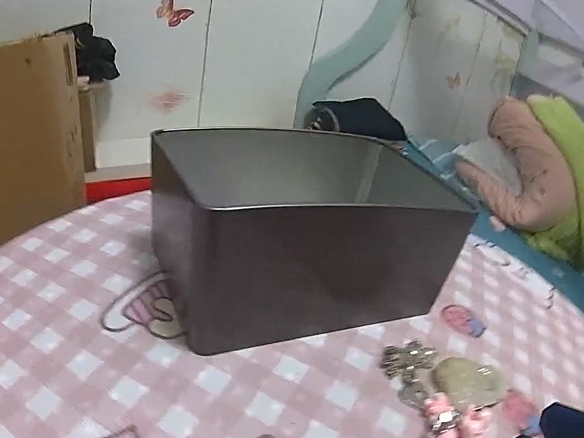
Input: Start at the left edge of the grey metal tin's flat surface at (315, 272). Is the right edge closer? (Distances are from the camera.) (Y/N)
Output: N
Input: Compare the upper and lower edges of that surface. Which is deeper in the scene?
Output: lower
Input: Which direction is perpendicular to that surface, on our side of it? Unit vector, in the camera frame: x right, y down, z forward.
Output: x=0.43, y=0.49, z=-0.76
